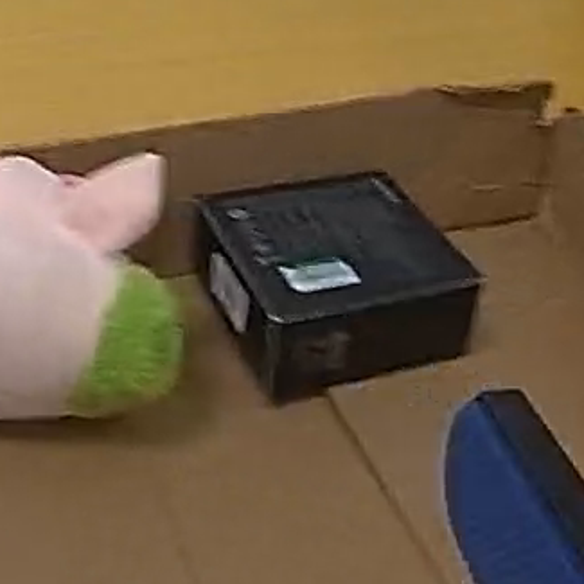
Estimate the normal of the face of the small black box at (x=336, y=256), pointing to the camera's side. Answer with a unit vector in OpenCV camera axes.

[0.09, -0.80, -0.60]

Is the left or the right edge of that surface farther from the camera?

the right edge

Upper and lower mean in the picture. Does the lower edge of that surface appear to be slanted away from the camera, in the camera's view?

no

